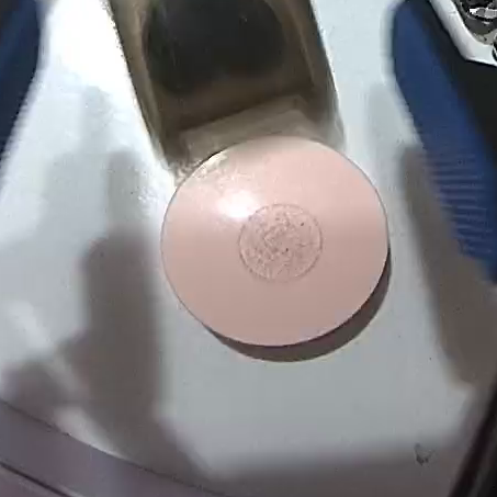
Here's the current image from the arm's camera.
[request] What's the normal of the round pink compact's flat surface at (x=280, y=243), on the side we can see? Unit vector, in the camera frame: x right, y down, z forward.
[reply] x=0.05, y=0.06, z=-1.00
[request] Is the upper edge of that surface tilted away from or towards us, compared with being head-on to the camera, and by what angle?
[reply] towards by 3 degrees
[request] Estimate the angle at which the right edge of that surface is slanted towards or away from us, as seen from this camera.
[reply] away by 5 degrees
